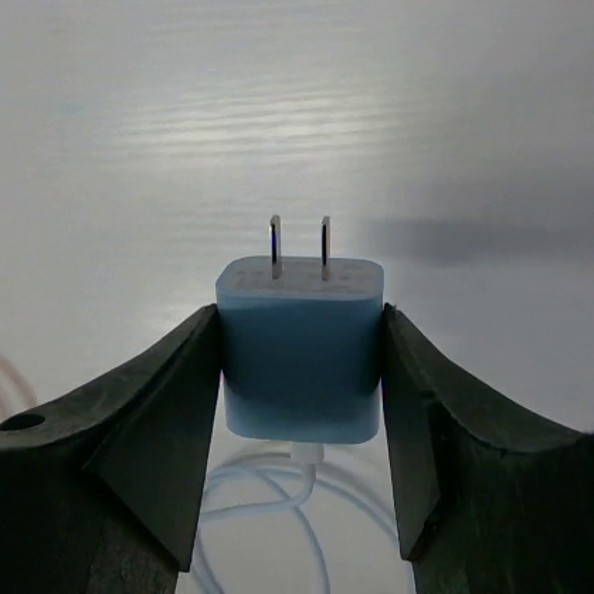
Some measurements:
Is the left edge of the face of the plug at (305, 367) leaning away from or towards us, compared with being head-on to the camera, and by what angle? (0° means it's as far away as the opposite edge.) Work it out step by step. Normal (right, down, forward): [-0.12, 0.36, -0.92]
Result: away by 7°
